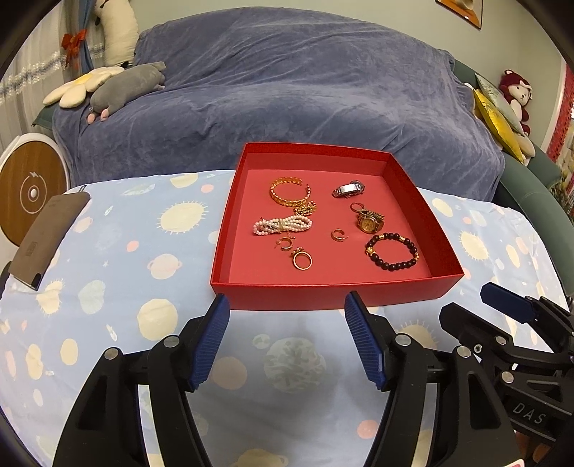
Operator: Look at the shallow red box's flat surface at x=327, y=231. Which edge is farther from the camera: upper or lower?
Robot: The upper edge.
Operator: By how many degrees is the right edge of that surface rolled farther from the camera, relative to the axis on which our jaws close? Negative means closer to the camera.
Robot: 2
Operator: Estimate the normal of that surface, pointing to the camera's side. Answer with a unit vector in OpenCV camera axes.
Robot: x=0.04, y=-0.66, z=-0.75
